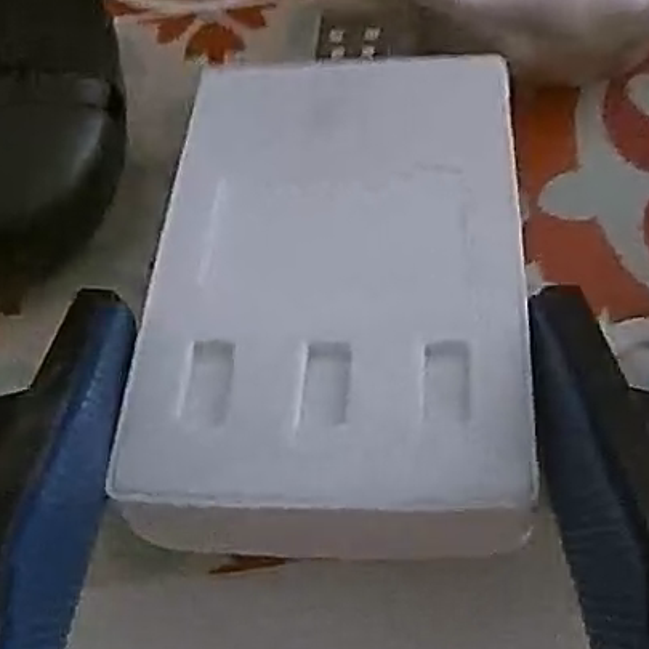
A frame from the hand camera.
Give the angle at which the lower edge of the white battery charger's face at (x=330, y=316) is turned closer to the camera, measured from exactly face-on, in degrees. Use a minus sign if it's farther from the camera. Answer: 34
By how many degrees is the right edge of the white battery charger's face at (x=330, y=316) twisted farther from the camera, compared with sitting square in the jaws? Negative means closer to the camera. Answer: -7
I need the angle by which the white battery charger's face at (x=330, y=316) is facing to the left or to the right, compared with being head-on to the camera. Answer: to the left by 7 degrees
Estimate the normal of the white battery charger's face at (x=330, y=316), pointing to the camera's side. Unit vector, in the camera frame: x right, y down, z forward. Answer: (-0.11, -0.54, -0.83)
